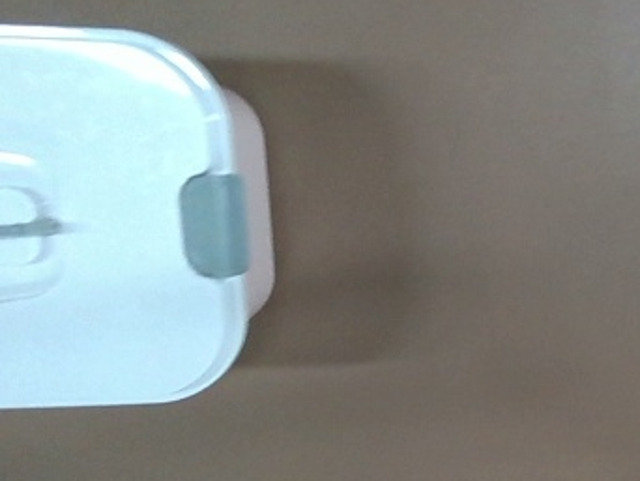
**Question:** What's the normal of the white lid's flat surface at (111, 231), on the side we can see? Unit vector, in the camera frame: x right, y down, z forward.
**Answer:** x=-0.31, y=0.14, z=-0.94

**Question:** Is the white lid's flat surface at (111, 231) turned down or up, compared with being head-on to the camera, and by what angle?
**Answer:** 9° down

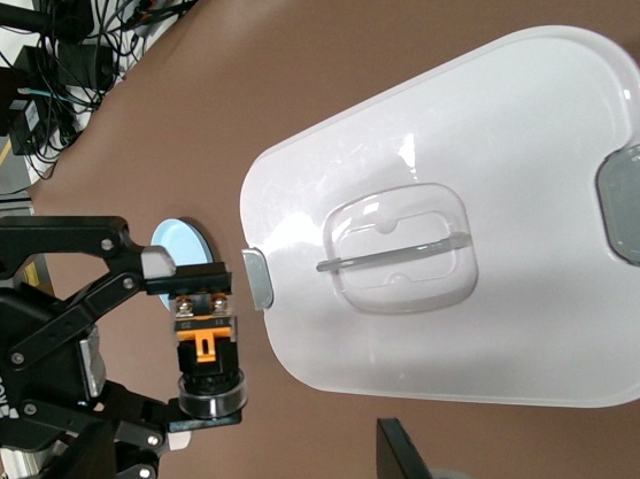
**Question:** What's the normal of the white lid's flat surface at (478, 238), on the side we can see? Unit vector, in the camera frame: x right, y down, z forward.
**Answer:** x=-0.60, y=0.14, z=-0.79

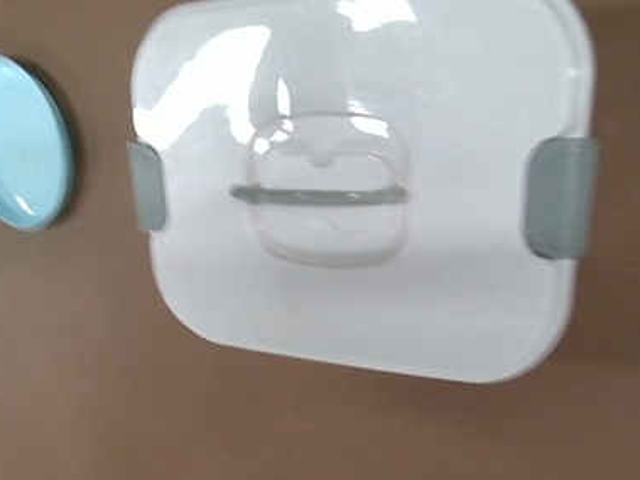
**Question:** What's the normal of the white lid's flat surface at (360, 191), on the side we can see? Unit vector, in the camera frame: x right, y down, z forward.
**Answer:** x=-0.51, y=0.14, z=-0.85

